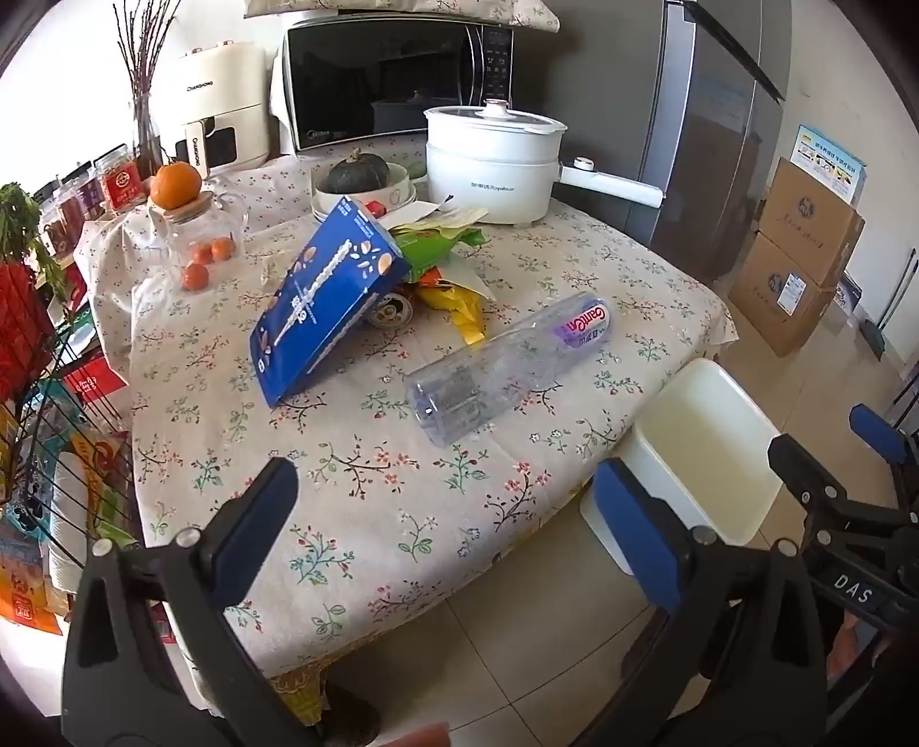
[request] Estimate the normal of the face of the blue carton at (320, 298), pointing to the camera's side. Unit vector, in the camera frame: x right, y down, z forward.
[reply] x=-0.43, y=-0.03, z=-0.90
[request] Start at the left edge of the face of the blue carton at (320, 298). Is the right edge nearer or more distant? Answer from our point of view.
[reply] Nearer
